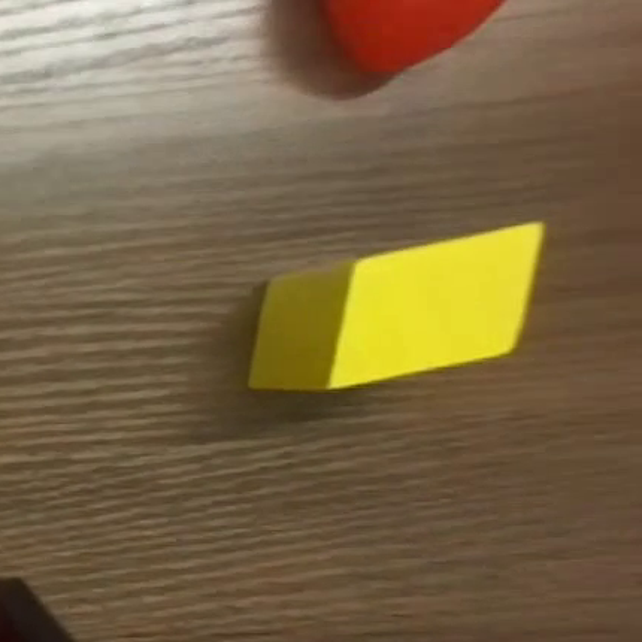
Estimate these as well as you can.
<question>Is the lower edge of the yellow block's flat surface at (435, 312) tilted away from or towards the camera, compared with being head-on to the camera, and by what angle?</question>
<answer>away from the camera by 8 degrees</answer>
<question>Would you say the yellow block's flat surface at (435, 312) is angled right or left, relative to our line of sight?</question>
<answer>right</answer>
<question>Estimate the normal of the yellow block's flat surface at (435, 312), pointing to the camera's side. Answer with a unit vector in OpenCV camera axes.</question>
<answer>(0.42, 0.12, -0.90)</answer>
